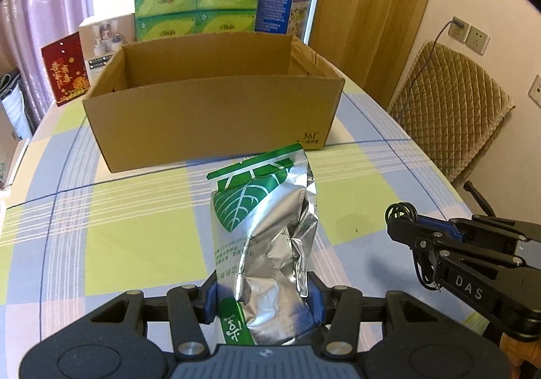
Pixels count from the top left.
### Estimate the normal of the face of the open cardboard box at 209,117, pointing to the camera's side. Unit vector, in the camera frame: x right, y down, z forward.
(0.26, 0.77, -0.58)

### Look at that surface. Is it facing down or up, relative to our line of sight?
down

